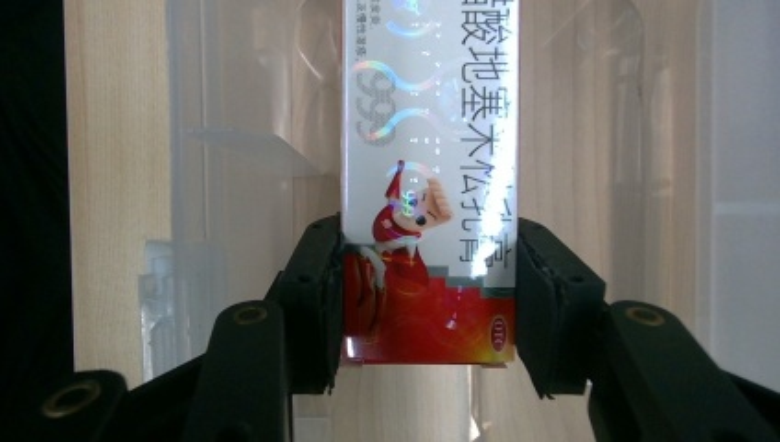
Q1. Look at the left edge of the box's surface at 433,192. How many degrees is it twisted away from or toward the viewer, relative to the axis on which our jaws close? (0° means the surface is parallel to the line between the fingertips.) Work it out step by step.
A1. Normal (right, down, forward): [-0.03, 0.02, -1.00]
Line between the fingertips: [1.00, 0.01, 0.01]
Result: Away from the viewer by 2 degrees.

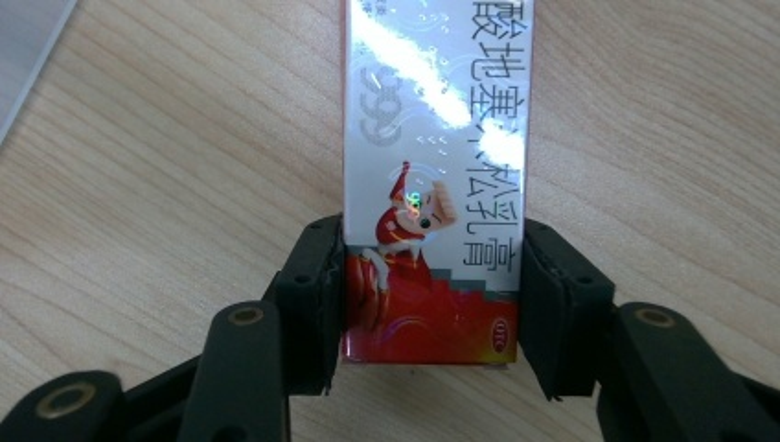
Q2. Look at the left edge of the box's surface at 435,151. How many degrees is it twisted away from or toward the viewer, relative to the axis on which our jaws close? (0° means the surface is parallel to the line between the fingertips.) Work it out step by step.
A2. Normal (right, down, forward): [-0.09, 0.15, -0.98]
Line between the fingertips: [1.00, 0.01, 0.01]
Result: Away from the viewer by 5 degrees.

